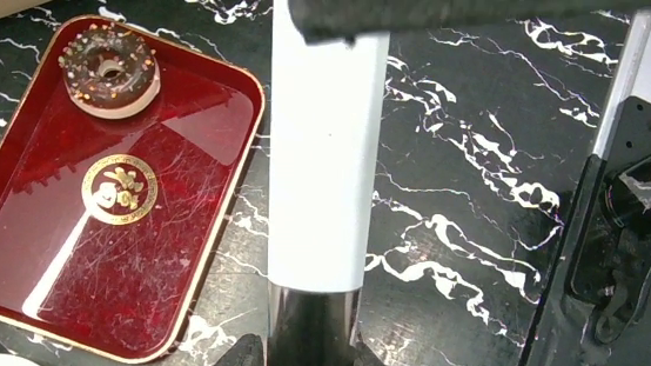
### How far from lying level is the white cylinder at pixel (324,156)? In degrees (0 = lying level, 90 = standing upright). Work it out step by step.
Ends: upper (334,3); lower (315,291)
Axis, lower to upper (right, down, forward): [0.07, -0.98, -0.19]
Up: [0.16, -0.37, -0.92]
Result: 33°

